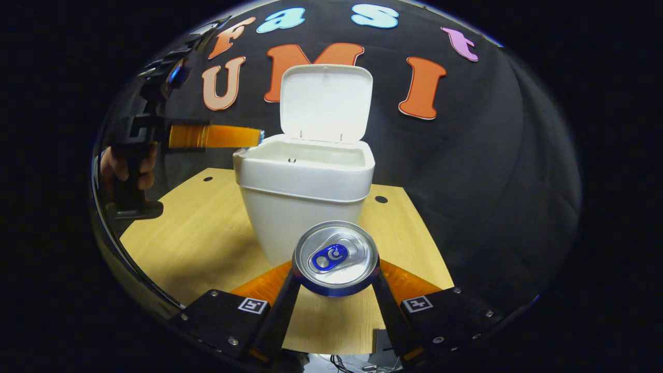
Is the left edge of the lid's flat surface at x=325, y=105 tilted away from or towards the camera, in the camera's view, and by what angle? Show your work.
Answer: Normal (right, down, forward): [-0.13, 0.52, -0.84]
Result: 10 degrees away
